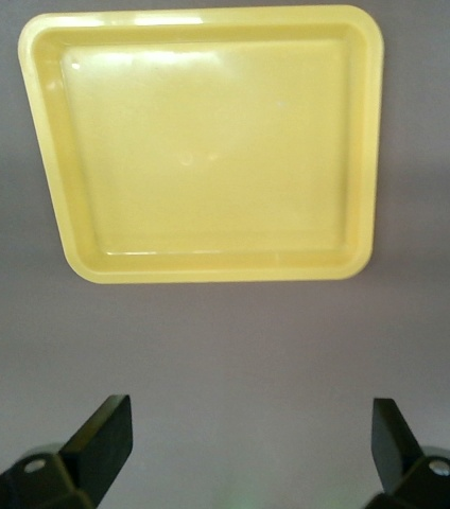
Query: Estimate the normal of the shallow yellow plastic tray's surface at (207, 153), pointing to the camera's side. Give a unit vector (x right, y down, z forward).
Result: [-0.13, 0.36, -0.93]
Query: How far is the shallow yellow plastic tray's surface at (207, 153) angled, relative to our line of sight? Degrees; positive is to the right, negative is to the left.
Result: -10
